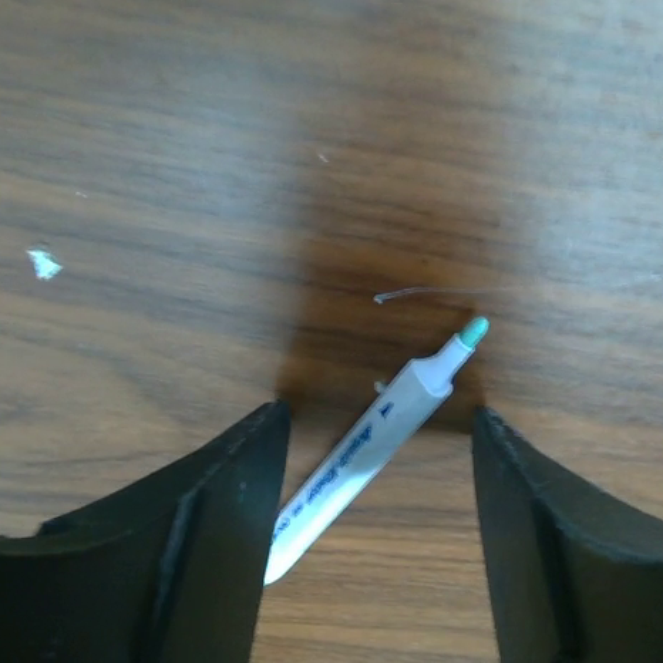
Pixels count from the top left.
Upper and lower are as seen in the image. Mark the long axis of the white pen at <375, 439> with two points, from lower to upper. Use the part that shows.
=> <255, 574> and <483, 317>
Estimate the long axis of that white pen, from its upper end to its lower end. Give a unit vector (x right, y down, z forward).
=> (-0.54, 0.72, 0.43)
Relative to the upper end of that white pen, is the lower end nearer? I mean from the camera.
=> no
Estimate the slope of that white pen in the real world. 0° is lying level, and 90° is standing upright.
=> 3°
